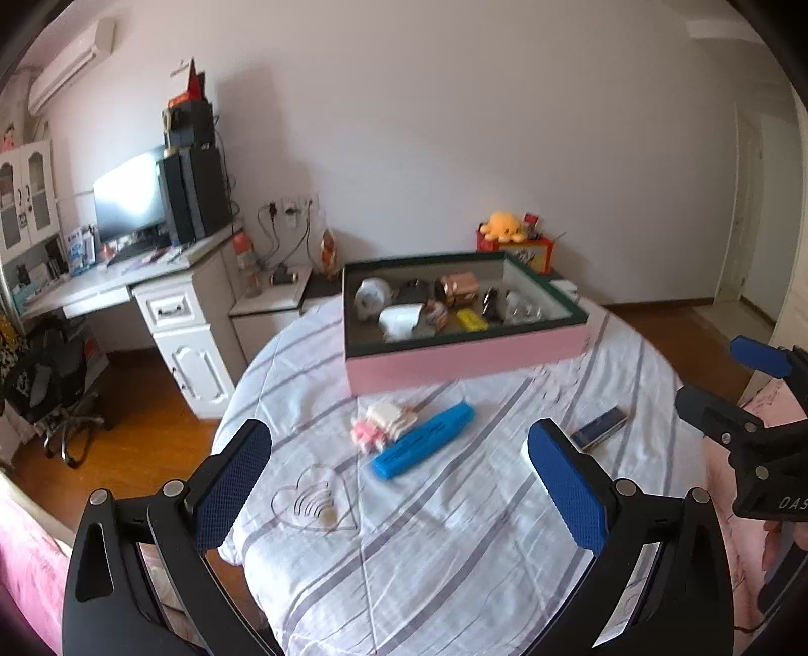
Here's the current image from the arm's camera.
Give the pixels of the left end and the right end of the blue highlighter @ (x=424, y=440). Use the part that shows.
(x=375, y=473) and (x=470, y=406)

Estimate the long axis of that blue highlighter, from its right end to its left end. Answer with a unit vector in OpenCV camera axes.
(-0.78, 0.39, -0.48)

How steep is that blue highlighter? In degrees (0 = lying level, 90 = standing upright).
3°

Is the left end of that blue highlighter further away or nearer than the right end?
nearer

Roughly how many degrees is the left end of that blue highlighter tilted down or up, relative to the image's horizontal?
down by 35°

